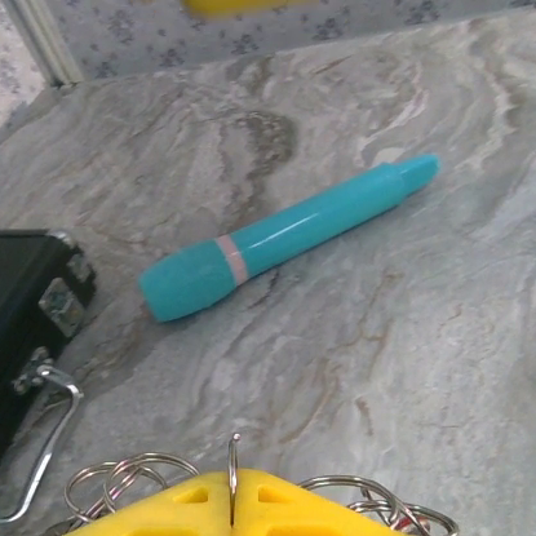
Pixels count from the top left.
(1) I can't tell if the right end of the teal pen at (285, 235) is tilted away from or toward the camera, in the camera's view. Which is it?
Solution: away
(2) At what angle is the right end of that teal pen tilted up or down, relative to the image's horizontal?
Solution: up by 26°
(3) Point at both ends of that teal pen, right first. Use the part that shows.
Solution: (438, 162) and (147, 302)
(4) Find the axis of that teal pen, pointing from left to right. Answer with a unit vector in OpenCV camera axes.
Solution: (0.87, -0.43, 0.23)
